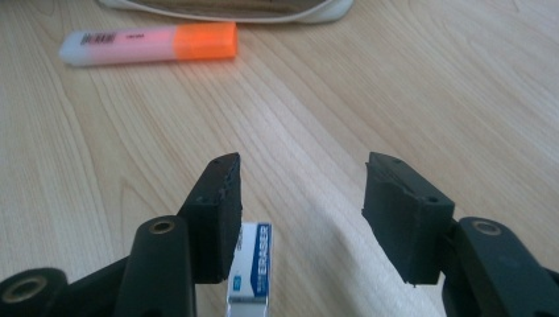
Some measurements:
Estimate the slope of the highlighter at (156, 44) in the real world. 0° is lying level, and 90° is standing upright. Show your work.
Ends: right (237, 38); left (58, 51)
Axis, left to right (right, down, forward): (1.00, -0.05, -0.04)
Up: (-0.05, -0.47, -0.88)
Result: 0°

